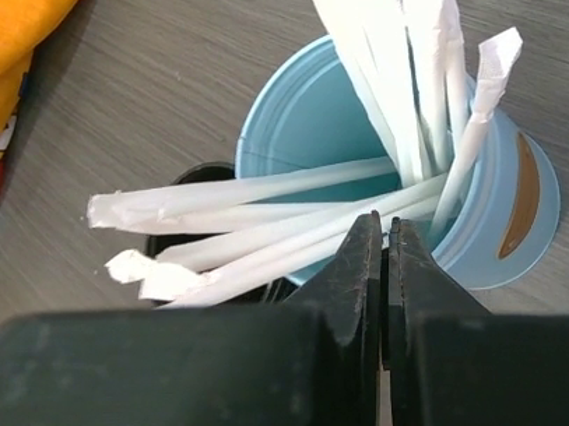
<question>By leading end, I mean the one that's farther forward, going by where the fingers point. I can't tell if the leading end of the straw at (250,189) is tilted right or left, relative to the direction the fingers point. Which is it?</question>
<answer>right</answer>
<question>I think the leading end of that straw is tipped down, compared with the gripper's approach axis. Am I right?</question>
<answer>yes</answer>
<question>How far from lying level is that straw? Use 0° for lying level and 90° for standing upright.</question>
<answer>71 degrees</answer>
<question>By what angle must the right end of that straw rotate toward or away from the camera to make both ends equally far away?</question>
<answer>turn it 41 degrees toward the camera</answer>
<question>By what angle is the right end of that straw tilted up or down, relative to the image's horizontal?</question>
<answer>10 degrees up</answer>
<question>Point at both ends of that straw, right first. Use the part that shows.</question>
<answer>(393,164) and (88,217)</answer>
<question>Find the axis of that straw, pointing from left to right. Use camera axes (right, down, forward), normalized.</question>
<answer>x=0.74, y=-0.17, z=0.66</answer>
